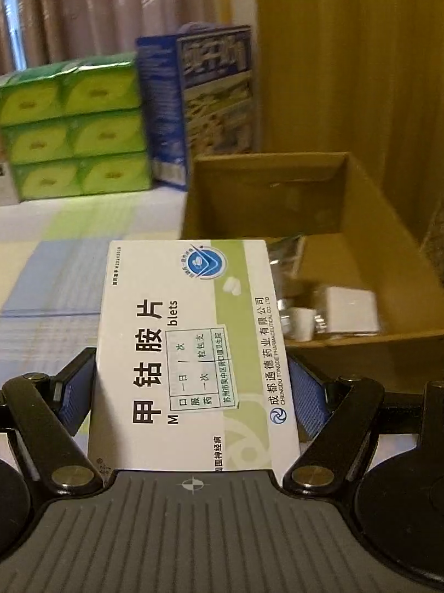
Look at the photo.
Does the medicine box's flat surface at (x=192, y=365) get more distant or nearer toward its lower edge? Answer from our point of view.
Nearer.
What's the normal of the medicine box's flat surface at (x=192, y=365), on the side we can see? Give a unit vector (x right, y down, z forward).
[0.05, -0.54, -0.84]
